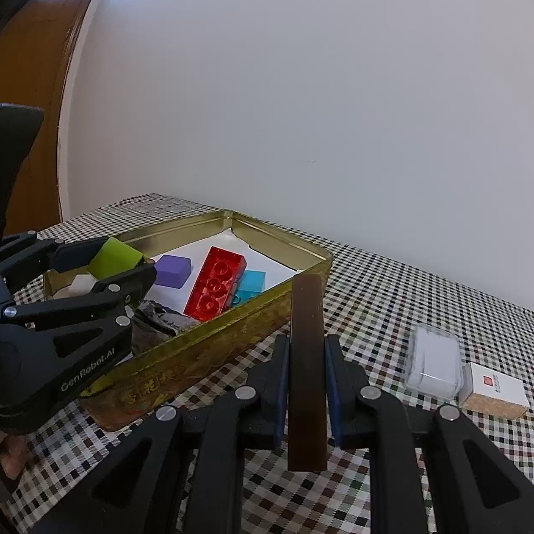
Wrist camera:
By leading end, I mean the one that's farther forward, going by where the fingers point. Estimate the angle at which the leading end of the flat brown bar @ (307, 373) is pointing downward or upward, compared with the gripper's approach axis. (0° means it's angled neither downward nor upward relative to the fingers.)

up by 43 degrees

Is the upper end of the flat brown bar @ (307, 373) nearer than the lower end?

no

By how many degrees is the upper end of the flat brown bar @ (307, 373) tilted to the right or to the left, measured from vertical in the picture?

0 degrees

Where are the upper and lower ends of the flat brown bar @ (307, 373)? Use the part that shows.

(306, 272) and (306, 472)

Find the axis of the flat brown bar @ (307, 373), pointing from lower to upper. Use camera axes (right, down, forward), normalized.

[0.08, -0.83, 0.56]

